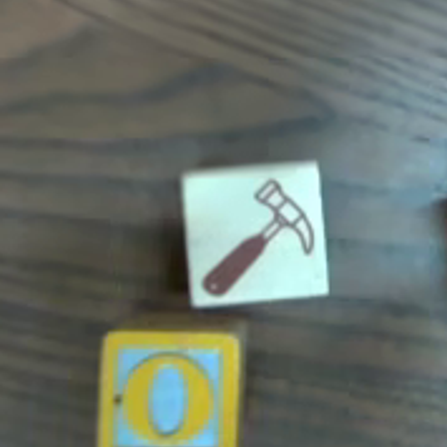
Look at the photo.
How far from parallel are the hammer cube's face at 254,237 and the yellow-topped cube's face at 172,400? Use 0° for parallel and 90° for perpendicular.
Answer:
1 degree
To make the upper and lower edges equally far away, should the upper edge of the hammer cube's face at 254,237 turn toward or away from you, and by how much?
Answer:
Turn it away from me by 3 degrees
